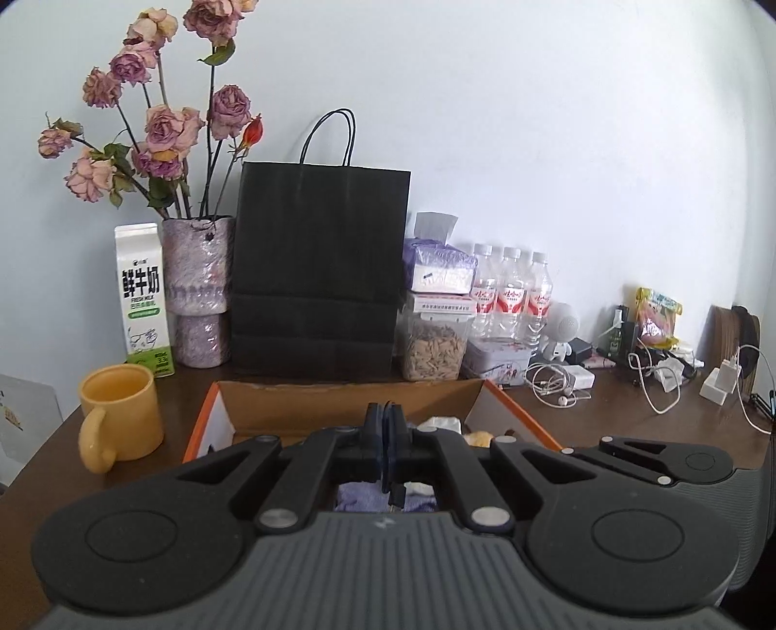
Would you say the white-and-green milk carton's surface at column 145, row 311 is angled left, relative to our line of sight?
No
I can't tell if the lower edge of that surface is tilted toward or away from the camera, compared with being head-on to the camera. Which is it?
Away
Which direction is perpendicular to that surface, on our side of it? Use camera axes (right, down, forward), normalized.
(0.72, 0.25, -0.65)
